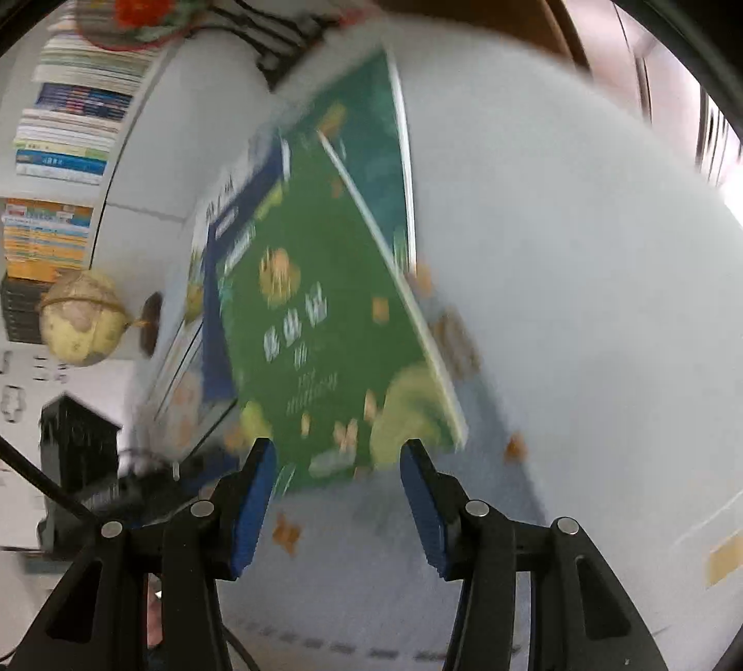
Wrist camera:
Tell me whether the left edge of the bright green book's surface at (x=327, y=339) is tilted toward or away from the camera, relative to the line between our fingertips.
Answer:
Away from the camera
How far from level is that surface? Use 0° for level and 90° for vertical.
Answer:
1 deg
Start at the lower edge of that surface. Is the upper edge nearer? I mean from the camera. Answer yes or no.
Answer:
No
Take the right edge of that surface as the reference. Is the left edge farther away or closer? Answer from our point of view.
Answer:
Farther away
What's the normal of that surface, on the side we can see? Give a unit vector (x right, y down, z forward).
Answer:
(-0.60, -0.11, -0.79)
